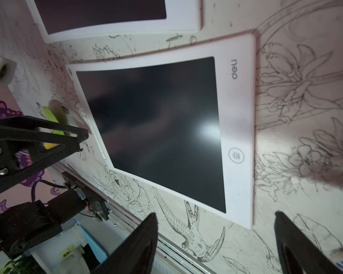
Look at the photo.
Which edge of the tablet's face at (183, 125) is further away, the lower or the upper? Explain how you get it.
Normal (right, down, forward): [-0.67, 0.41, -0.62]
Result: Lower.
